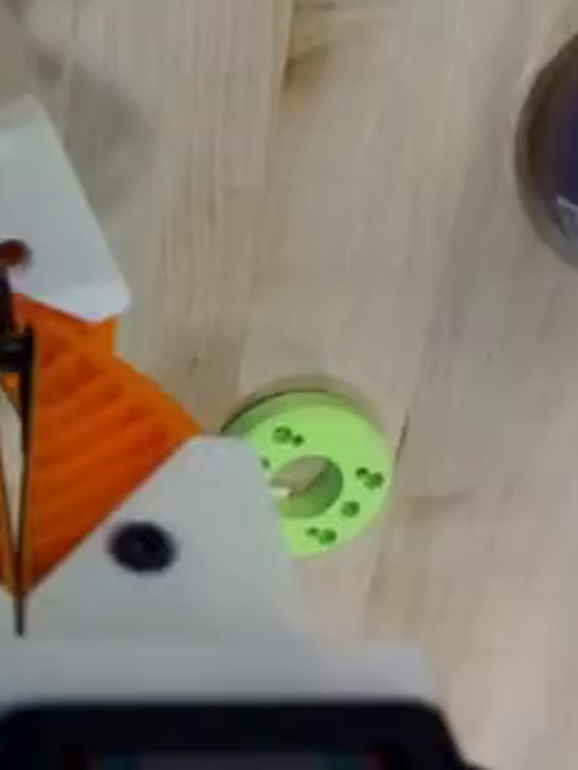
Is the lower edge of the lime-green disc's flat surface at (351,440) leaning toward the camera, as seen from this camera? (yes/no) no
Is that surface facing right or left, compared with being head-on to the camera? right
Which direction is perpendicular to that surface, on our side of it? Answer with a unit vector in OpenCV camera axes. [0.35, 0.45, -0.82]
